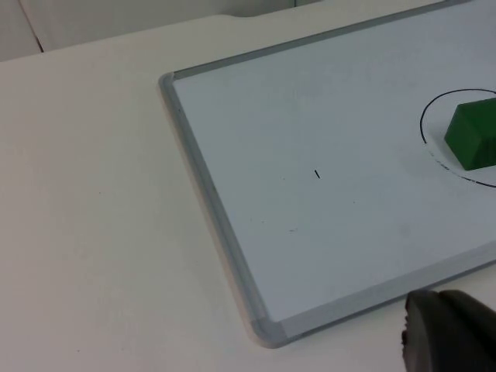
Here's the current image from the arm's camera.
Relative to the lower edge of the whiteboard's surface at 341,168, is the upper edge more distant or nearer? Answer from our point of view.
More distant
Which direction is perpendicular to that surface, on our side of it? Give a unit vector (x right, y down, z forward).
x=-0.06, y=-0.65, z=-0.76
